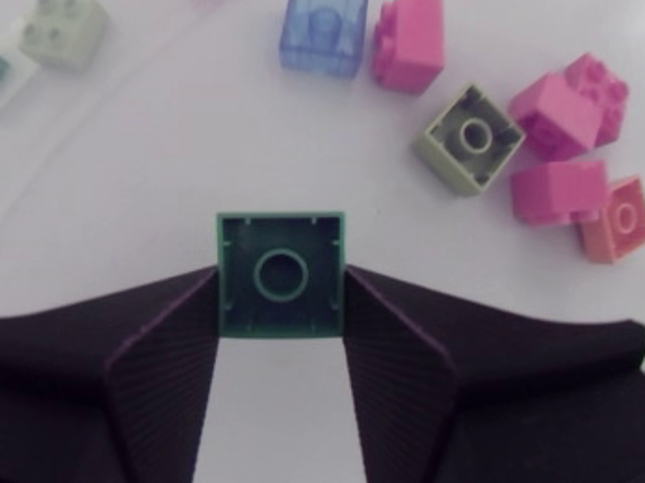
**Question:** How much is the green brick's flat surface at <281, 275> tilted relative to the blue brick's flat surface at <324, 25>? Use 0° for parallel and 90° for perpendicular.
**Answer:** 1°

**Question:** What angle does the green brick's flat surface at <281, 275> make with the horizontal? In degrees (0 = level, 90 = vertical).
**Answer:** 2°

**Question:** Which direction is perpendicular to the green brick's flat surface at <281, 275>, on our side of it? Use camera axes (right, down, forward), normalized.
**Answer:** x=0.07, y=0.04, z=-1.00

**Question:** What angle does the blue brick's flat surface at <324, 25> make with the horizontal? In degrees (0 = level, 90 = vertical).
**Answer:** 3°

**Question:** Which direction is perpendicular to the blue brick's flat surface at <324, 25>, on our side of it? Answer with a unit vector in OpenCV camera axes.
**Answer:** x=0.10, y=0.04, z=-0.99

